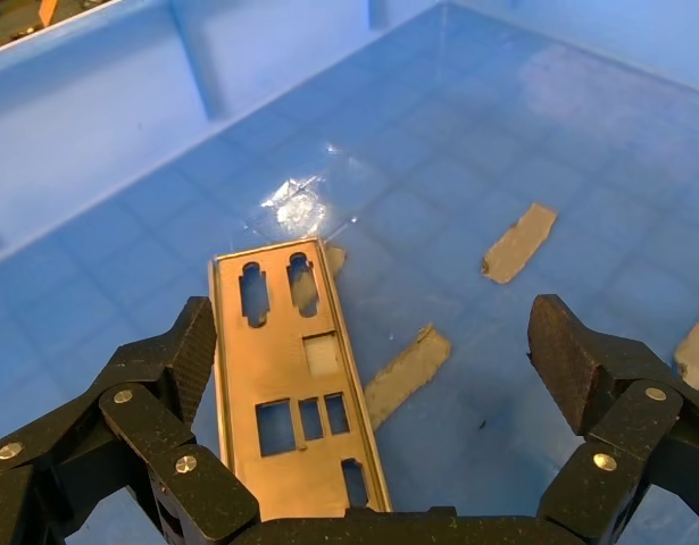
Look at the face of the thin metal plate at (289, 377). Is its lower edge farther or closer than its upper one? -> Closer
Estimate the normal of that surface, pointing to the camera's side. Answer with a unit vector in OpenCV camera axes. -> (-0.07, -0.60, -0.80)
